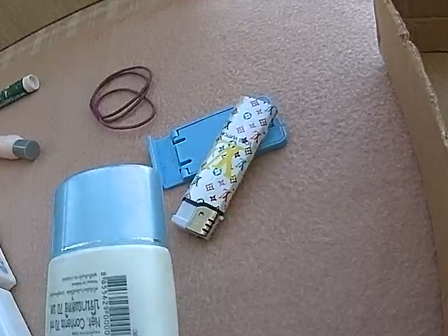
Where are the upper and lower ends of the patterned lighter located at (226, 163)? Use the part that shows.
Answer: (263, 95) and (188, 231)
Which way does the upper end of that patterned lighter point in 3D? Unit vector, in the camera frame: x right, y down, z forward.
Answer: [0.48, -0.85, 0.24]
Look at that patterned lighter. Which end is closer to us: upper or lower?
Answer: lower
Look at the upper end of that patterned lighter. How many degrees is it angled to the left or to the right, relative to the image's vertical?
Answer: right by 29 degrees
